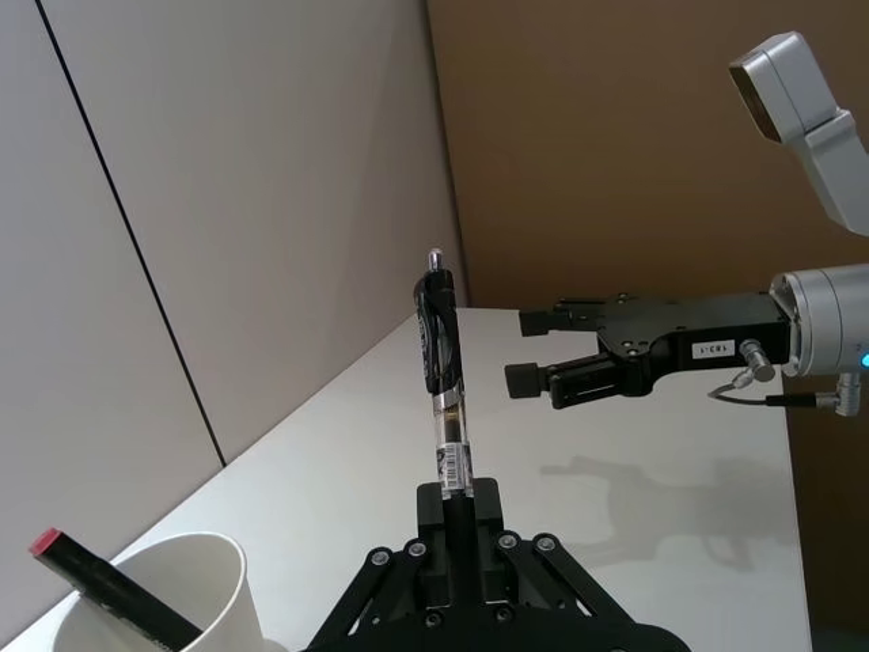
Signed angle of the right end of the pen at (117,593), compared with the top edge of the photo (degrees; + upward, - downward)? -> -35
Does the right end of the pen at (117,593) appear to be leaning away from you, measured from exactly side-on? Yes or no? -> yes
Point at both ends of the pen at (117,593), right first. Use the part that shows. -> (192,645) and (39,538)
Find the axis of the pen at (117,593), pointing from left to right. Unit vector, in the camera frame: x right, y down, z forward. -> (0.63, 0.72, 0.30)
